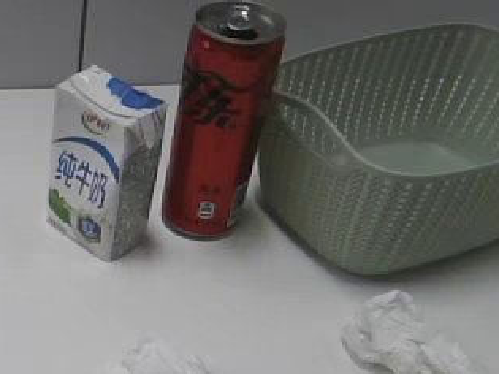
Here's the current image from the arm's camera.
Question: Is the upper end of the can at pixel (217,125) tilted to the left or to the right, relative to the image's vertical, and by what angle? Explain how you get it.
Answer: Ends: upper (239,1); lower (196,237)
Result: 10 degrees to the right

